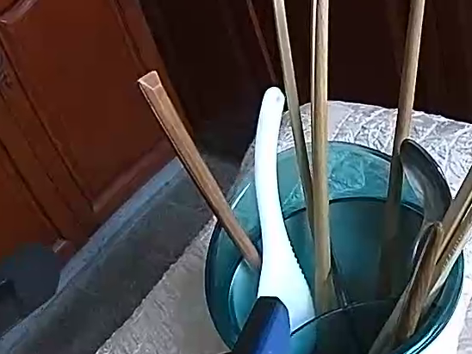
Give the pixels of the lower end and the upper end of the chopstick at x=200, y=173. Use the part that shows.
x=259, y=269 and x=145, y=74
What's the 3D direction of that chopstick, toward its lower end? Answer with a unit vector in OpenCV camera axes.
[0.47, 0.82, 0.32]
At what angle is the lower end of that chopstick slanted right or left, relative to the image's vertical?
right by 30 deg
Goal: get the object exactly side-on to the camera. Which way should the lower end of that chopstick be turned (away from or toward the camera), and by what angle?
turn it toward the camera by 17 deg
